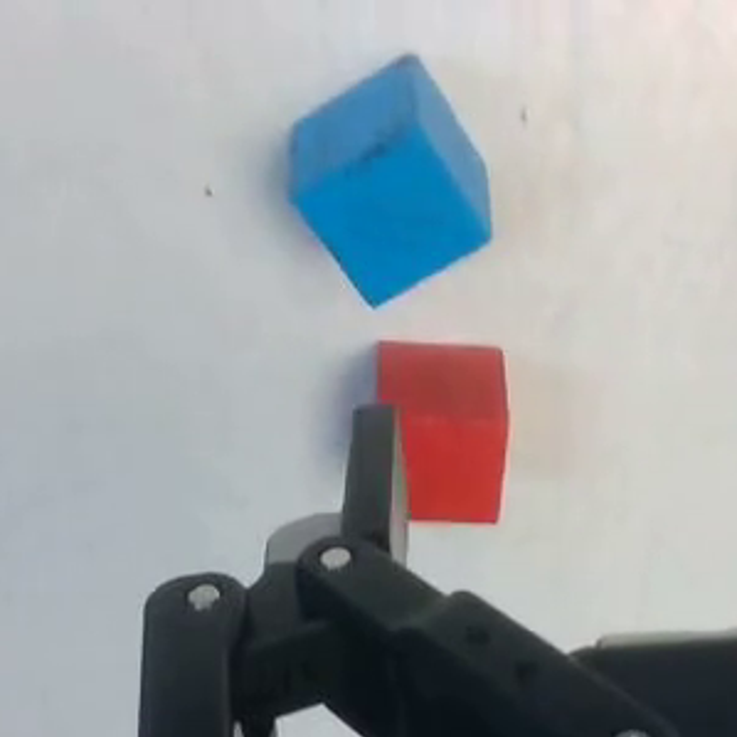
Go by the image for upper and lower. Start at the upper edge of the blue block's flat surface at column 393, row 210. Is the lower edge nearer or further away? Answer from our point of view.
further away
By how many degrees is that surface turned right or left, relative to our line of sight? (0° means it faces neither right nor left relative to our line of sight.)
0 degrees
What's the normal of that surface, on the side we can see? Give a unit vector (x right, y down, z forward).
(-0.01, 0.57, -0.82)
